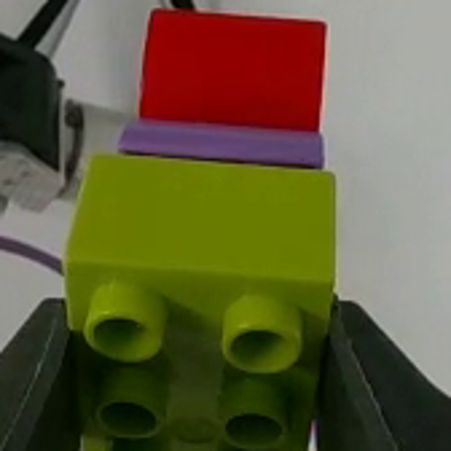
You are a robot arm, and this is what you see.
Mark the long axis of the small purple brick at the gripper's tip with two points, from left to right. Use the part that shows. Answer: 120,136 and 324,151
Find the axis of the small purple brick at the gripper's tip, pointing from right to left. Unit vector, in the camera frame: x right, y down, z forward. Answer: [-1.00, -0.08, 0.00]
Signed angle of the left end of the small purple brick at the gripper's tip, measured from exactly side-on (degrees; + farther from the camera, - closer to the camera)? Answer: 1
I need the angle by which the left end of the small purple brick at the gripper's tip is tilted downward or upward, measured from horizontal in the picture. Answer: upward by 4°
